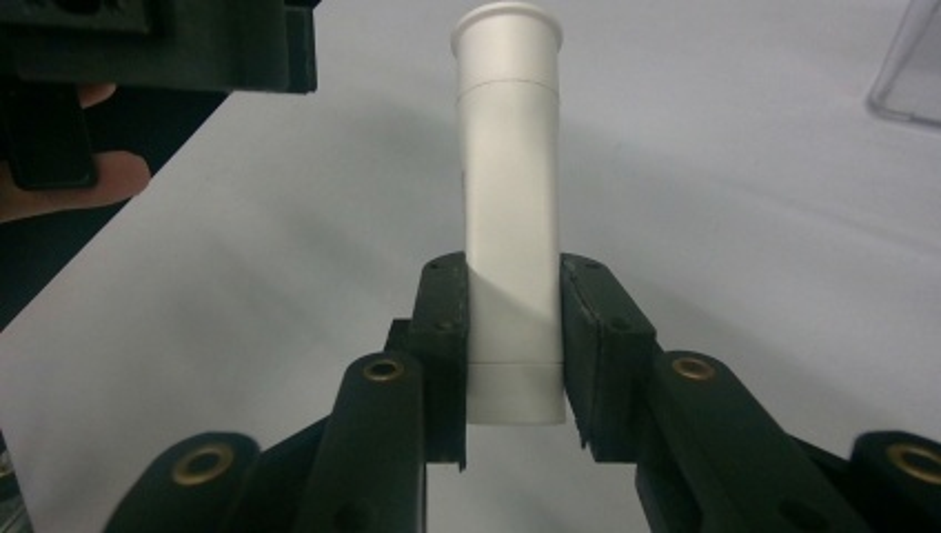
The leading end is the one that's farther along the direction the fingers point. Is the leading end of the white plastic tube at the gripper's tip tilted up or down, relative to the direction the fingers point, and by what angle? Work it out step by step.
Ends: upper (505, 2); lower (515, 423)
Axis, lower to upper (right, down, forward): (-0.01, -0.99, 0.10)
Fingers: (-0.01, -0.31, 0.95)
Result: 66 degrees up.
